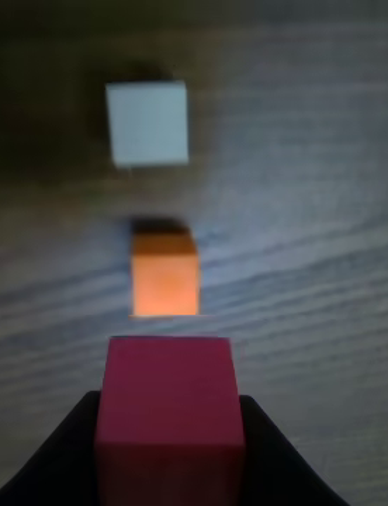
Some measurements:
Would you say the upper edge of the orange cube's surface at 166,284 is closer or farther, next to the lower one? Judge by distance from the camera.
Closer
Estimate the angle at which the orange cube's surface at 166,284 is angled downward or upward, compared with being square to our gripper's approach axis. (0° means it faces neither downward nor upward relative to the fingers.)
Upward by 6 degrees
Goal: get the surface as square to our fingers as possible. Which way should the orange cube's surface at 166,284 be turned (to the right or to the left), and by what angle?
Turn it to the left by 6 degrees
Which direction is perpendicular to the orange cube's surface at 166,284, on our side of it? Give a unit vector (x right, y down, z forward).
[0.11, 0.34, -0.93]
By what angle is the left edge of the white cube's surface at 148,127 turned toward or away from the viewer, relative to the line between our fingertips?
Toward the viewer by 6 degrees
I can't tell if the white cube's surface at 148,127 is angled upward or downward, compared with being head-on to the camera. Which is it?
Downward
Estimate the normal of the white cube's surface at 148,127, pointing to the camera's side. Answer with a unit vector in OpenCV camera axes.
[0.10, 0.40, -0.91]
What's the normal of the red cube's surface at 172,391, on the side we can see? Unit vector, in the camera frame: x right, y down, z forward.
[0.10, -0.78, -0.62]
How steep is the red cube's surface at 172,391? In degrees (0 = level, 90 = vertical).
72 degrees
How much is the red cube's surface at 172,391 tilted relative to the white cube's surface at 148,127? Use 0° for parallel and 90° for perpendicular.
74 degrees
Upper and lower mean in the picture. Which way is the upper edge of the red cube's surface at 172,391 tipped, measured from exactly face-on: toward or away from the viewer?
Away from the viewer
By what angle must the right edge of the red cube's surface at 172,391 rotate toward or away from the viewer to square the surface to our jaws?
Turn it toward the viewer by 5 degrees
